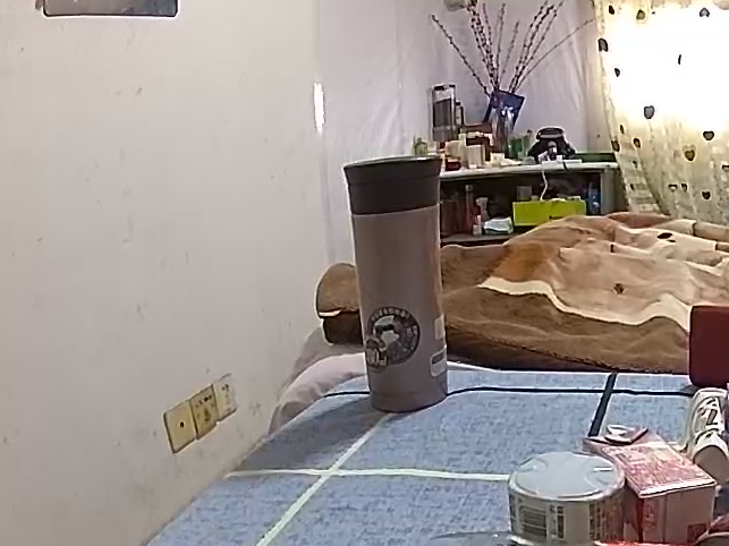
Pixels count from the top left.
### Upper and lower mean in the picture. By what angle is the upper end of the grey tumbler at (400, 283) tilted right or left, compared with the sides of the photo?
4 deg left.

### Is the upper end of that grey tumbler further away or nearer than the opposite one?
Nearer.

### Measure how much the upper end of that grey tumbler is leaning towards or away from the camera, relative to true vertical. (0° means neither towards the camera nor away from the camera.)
0 deg.

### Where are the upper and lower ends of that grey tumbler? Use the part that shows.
(393, 157) and (412, 410)

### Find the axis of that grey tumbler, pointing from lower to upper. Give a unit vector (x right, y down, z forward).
(-0.11, -0.99, -0.12)

